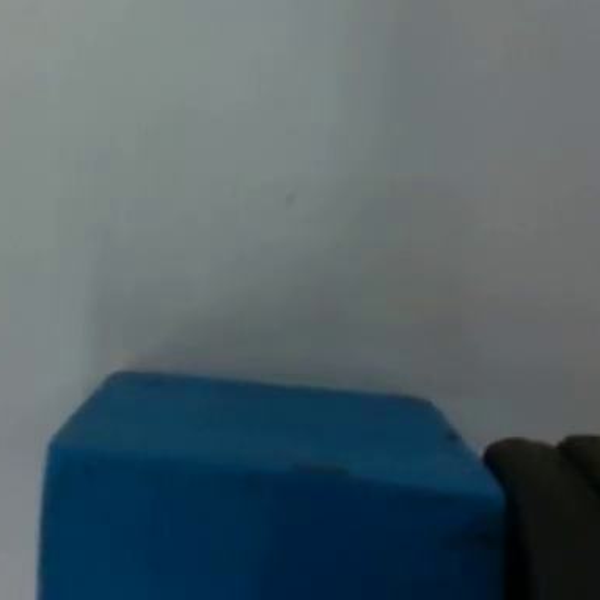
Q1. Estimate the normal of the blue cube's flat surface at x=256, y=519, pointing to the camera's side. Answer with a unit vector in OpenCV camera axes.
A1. (0.00, 0.03, -1.00)

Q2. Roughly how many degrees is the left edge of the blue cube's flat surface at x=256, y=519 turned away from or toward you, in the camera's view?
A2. 3 degrees away from me

